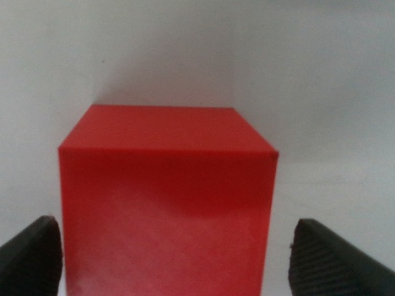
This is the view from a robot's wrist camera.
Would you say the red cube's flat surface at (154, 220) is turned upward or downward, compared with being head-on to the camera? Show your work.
Normal (right, down, forward): (0.15, 0.24, -0.96)
Result: Down

